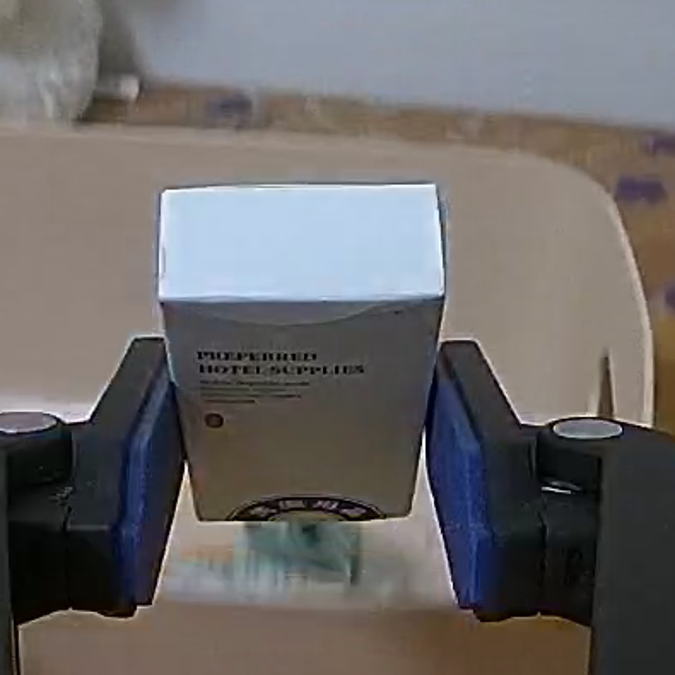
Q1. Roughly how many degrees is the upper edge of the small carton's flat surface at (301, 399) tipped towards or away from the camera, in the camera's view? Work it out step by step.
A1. Normal (right, down, forward): [0.02, 0.77, -0.64]
Result: 53° towards the camera.

